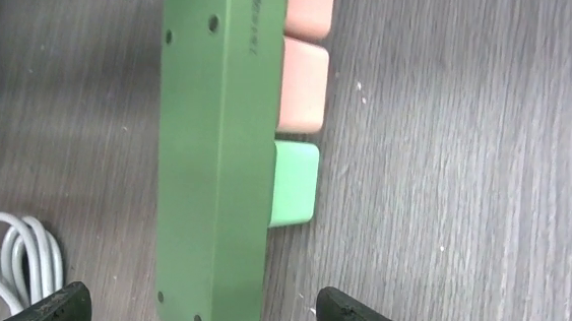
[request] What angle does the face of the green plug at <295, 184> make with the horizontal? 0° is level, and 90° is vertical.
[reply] 75°
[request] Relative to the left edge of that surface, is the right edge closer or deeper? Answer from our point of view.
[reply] Deeper
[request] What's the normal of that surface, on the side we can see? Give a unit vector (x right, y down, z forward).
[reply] (0.86, 0.02, -0.52)
